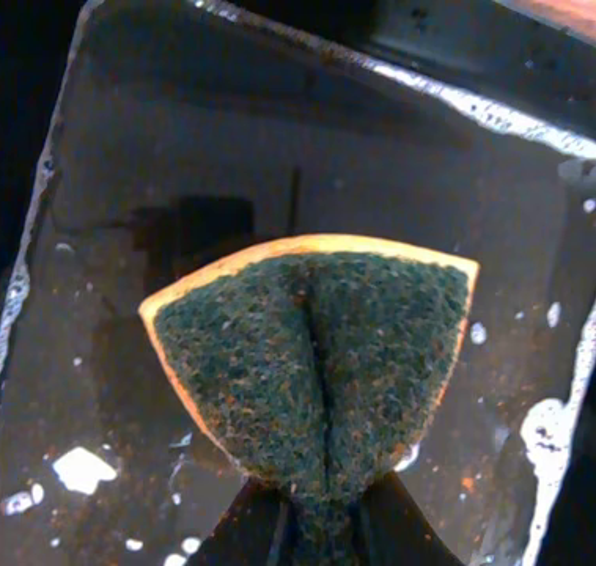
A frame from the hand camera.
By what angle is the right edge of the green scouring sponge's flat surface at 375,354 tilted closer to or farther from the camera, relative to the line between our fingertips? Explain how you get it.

Normal (right, down, forward): (-0.04, -0.22, -0.97)
Line between the fingertips: (1.00, 0.01, -0.05)
Result: 0 deg

